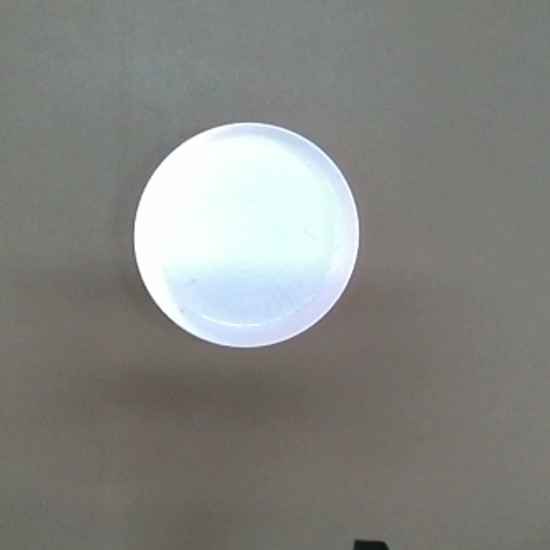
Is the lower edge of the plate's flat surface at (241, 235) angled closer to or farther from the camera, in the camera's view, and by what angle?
7° farther.
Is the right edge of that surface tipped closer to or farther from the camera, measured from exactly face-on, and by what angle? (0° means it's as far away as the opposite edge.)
3° farther.
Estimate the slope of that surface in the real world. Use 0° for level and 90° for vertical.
0°.
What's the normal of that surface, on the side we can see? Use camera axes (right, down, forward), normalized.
[0.11, 0.18, -0.98]
